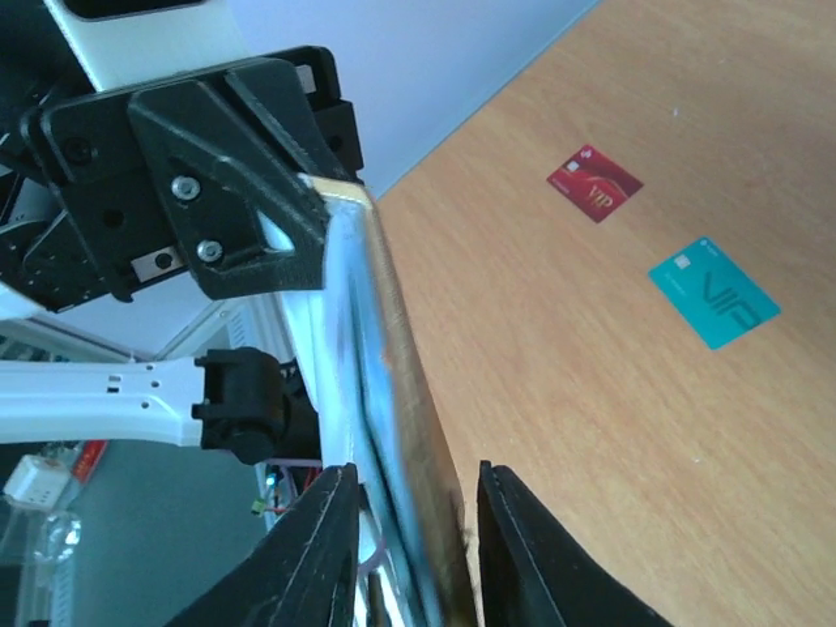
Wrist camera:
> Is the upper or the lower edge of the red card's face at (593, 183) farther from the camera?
upper
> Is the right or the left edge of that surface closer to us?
right
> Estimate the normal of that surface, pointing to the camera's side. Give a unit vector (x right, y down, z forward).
(-0.53, -0.41, -0.74)
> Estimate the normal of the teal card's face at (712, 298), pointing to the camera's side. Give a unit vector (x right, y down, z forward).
(-0.53, -0.41, -0.74)
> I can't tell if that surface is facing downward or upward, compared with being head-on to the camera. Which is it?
up
